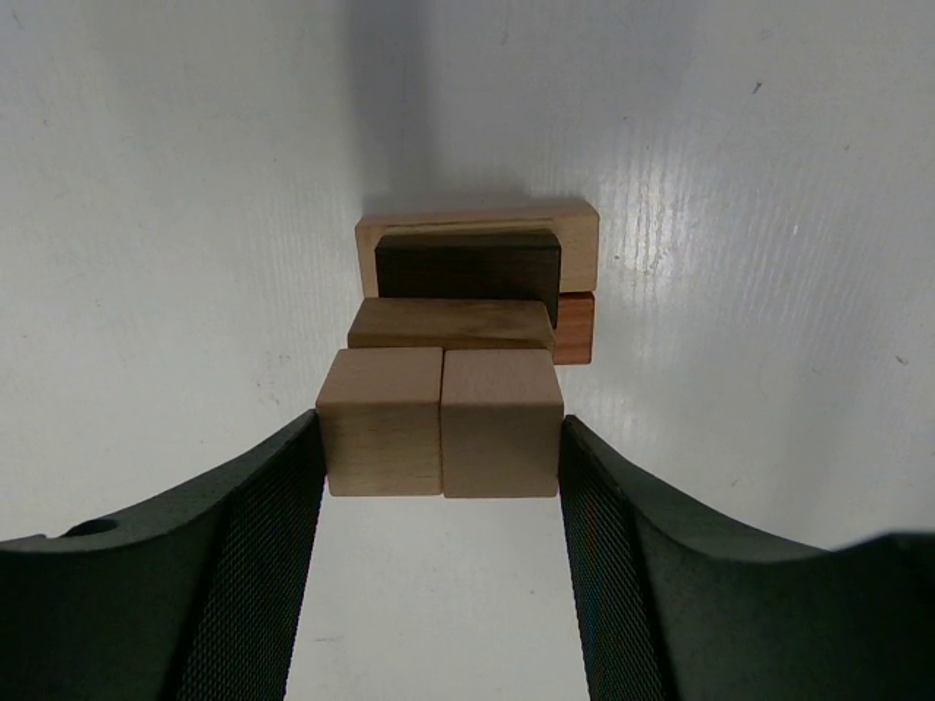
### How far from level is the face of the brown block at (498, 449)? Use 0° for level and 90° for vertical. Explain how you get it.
Normal (right, down, forward): [-0.01, 0.42, -0.91]
Up: [-0.01, 0.45, -0.89]
Result: 2 degrees

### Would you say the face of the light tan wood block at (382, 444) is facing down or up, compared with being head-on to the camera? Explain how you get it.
Normal (right, down, forward): [0.00, 0.42, -0.91]
Result: down

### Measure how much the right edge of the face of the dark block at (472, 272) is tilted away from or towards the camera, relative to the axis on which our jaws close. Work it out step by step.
Normal (right, down, forward): [-0.04, 0.32, -0.95]
Line between the fingertips: [1.00, 0.01, 0.00]
Result: 2 degrees towards

